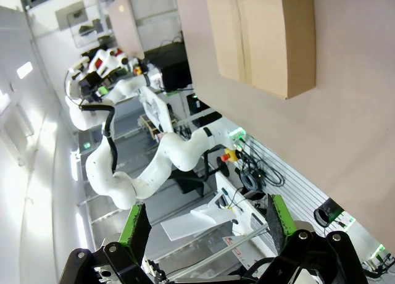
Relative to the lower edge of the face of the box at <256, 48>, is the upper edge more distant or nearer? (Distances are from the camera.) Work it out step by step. Normal (right, down, forward): x=-0.87, y=0.41, z=-0.27
Result: Nearer
